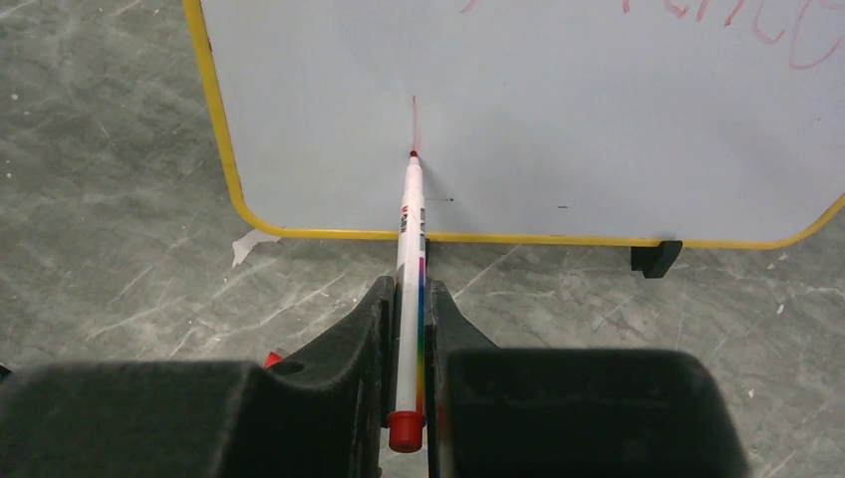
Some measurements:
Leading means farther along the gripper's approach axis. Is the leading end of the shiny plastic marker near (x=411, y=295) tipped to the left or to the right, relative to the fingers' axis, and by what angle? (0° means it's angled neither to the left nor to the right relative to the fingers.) 1° to the left.
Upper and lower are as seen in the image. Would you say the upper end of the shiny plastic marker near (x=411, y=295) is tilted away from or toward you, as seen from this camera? Away from me.
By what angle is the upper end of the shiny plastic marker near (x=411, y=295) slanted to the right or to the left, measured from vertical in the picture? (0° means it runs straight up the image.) 1° to the right.
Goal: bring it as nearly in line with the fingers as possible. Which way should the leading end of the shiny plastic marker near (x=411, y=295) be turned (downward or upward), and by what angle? Turn it 9° upward.
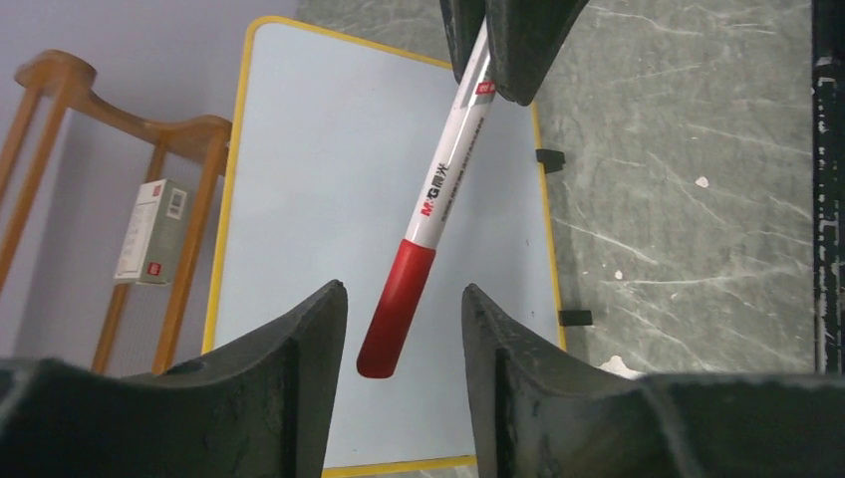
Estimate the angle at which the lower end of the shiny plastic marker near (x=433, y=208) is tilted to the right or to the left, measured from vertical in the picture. 20° to the left.
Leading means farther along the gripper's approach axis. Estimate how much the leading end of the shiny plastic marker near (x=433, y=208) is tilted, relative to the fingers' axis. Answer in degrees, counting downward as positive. -45
